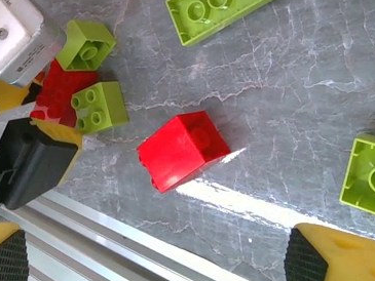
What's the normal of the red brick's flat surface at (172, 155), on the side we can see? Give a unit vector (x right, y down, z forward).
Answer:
(-0.52, 0.14, -0.84)
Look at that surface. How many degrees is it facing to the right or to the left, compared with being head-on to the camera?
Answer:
Left by 34 deg
